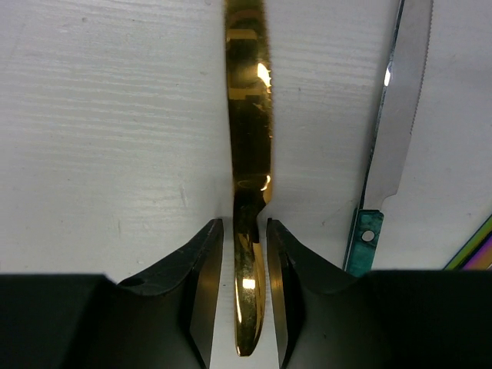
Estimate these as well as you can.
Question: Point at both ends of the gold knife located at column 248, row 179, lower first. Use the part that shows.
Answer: column 247, row 356 and column 249, row 0

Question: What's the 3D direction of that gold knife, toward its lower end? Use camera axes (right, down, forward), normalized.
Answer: [0.00, 0.94, 0.35]

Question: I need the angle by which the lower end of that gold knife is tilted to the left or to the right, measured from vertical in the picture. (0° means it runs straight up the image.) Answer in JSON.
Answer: {"direction": "none", "degrees": 0}

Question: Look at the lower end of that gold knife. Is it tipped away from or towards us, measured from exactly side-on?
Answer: Away.

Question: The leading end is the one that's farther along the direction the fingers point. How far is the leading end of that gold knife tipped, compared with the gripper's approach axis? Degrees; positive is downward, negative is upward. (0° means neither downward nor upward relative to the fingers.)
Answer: -61

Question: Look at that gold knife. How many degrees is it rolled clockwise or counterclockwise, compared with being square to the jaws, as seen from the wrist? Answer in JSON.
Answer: {"direction": "CW", "degrees": 1}

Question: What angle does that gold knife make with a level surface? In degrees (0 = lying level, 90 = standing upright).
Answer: 2°.

